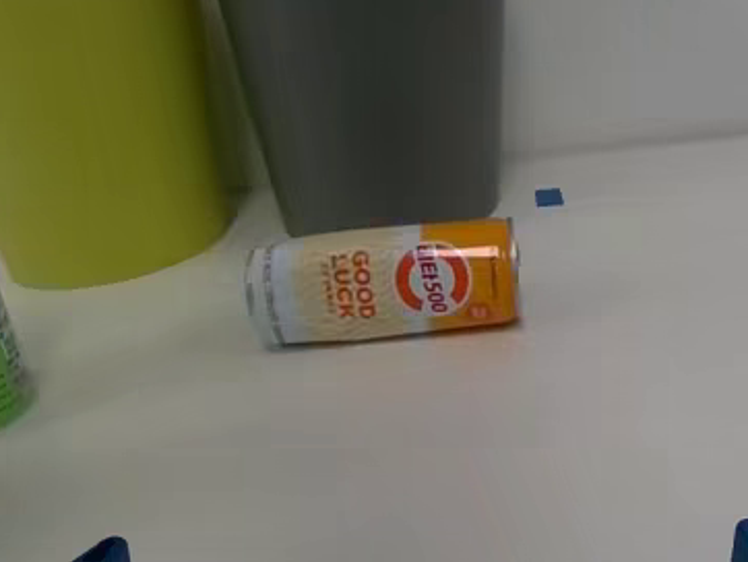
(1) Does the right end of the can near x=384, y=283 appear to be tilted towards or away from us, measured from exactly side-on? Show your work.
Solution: Ends: right x=519, y=263; left x=248, y=303
Axis, left to right (right, down, forward): x=0.98, y=-0.14, z=-0.15
Result: Towards us.
